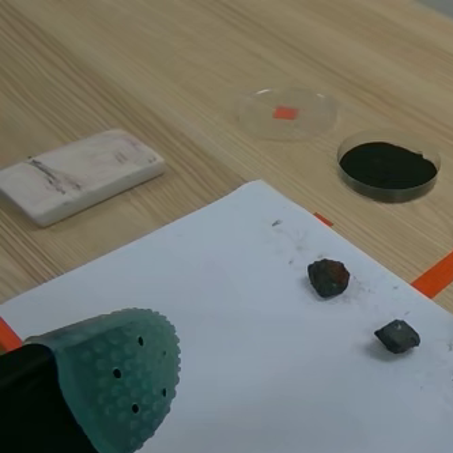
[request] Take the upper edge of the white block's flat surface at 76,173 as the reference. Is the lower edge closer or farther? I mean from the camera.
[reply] closer
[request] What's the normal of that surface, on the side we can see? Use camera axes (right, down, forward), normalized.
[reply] x=-0.14, y=-0.74, z=-0.66
